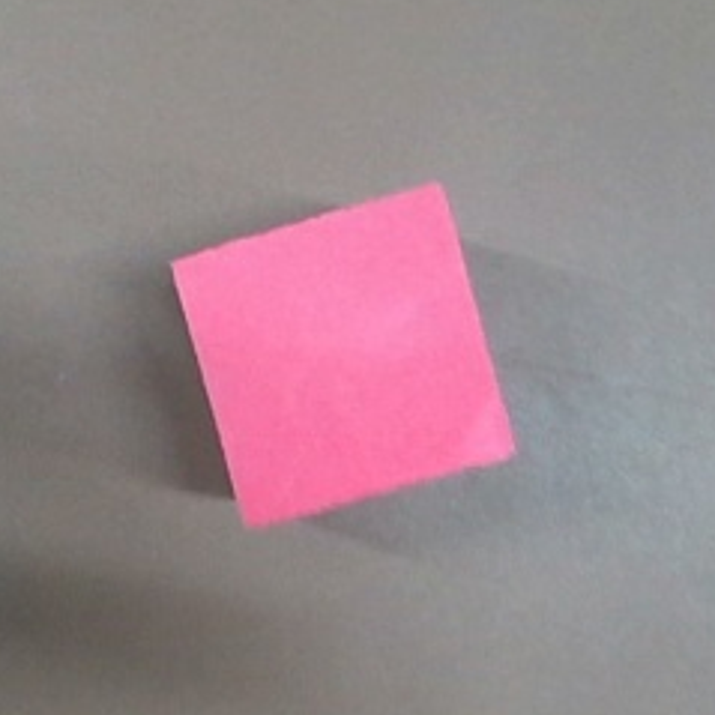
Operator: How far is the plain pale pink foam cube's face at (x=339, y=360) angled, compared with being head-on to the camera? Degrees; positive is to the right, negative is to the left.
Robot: 0
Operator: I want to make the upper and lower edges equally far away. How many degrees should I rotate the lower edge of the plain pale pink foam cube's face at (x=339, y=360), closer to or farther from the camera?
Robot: turn it 3 degrees farther from the camera
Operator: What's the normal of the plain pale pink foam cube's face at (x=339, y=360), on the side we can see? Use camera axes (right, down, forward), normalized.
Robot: [0.02, -0.06, -1.00]
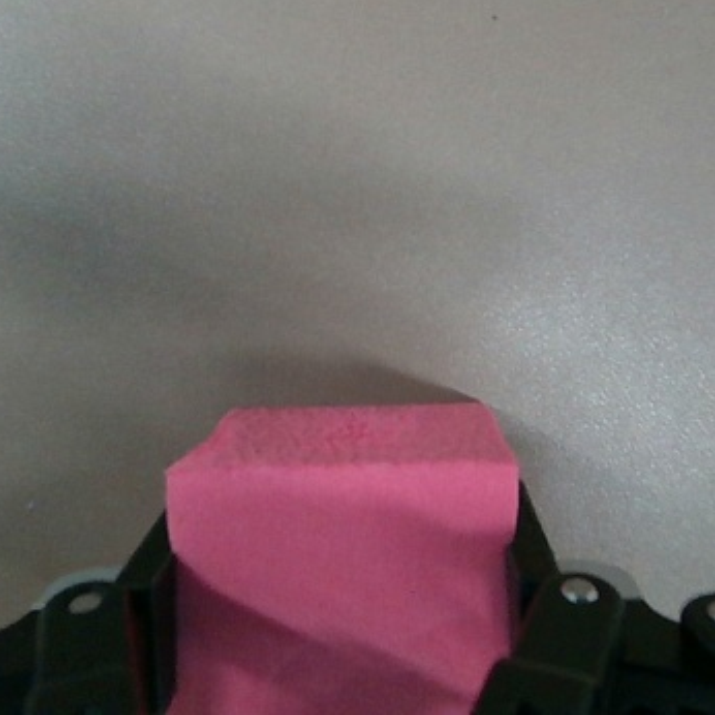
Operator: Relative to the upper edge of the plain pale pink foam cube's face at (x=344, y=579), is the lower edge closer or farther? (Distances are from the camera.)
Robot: farther
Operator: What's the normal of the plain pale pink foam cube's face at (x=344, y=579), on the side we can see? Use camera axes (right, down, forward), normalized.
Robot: [-0.02, 0.17, -0.99]
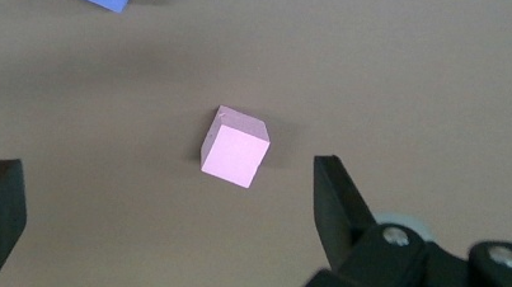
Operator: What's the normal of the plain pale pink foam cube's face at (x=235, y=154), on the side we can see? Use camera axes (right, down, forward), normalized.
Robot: [0.07, 0.44, -0.89]
